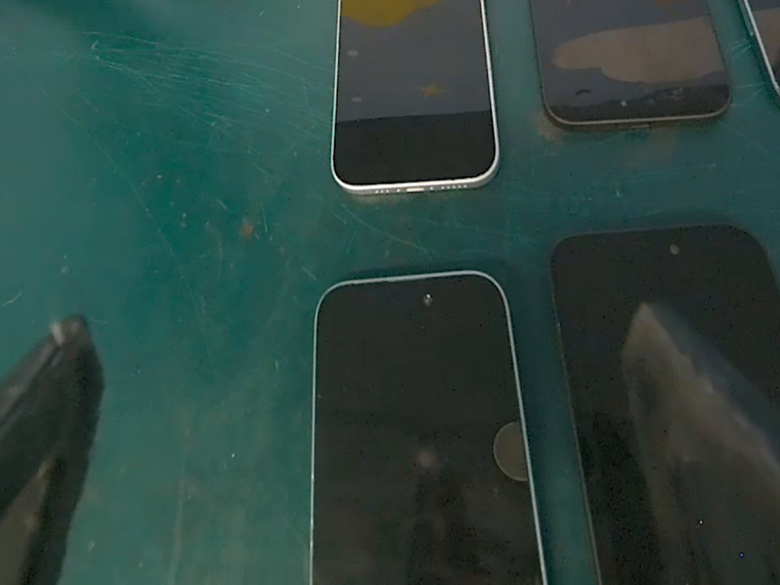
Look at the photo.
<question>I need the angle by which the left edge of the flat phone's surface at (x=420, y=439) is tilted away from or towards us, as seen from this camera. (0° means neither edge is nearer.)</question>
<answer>10° away</answer>
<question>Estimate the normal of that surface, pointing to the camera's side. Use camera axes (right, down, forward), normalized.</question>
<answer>x=-0.21, y=-0.18, z=-0.96</answer>
